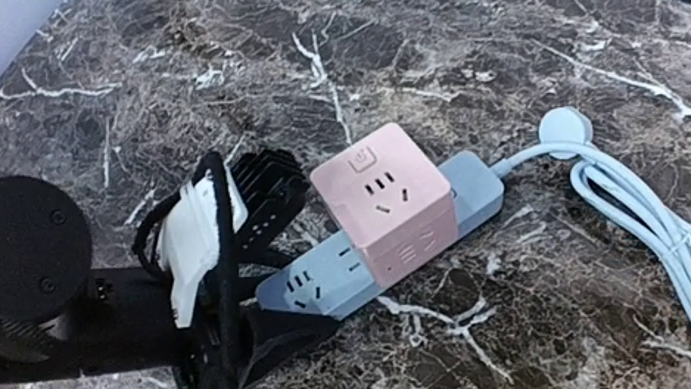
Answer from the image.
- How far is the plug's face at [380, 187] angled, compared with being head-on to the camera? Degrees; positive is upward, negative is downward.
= 25
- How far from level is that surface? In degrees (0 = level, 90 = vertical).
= 7°
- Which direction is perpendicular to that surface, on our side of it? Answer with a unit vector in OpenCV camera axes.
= [-0.18, -0.40, -0.90]
